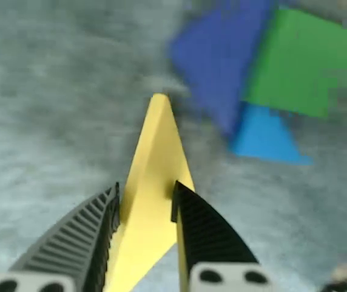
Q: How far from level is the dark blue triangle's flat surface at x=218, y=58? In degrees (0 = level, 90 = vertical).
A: 1 degree
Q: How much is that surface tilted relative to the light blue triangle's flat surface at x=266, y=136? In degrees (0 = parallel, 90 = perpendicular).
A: 5 degrees
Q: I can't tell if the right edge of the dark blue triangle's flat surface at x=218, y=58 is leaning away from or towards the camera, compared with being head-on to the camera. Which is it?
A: away from the camera
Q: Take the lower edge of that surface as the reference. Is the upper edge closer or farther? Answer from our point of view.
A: closer
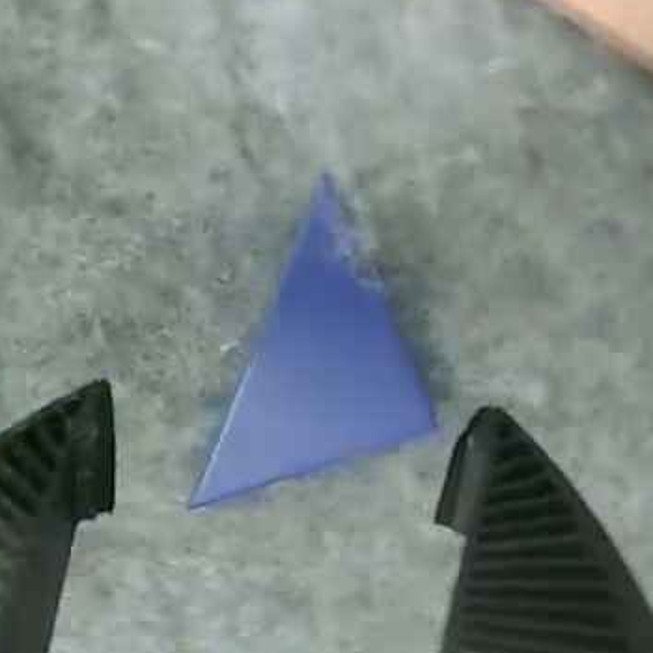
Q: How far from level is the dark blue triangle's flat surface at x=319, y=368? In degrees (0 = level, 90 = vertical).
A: 2 degrees
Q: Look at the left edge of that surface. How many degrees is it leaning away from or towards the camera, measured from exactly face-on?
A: 4 degrees away from the camera
